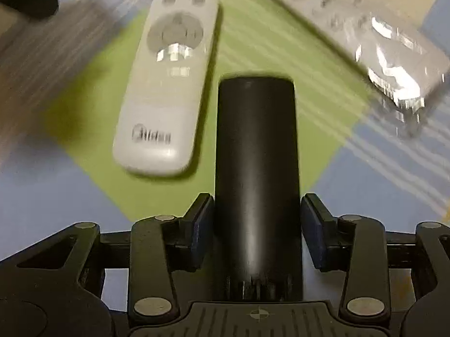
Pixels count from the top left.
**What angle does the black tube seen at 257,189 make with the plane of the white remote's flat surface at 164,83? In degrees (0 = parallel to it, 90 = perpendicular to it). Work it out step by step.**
Ends: upper 251,75; lower 264,302
Axis, lower to upper (right, down, forward): x=-0.02, y=-0.97, z=0.26
Other normal: x=-0.08, y=-0.25, z=-0.96
Result: 0 deg

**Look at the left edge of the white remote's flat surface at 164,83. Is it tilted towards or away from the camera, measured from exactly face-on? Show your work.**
Normal (right, down, forward): x=-0.08, y=-0.25, z=-0.96
Result: Away

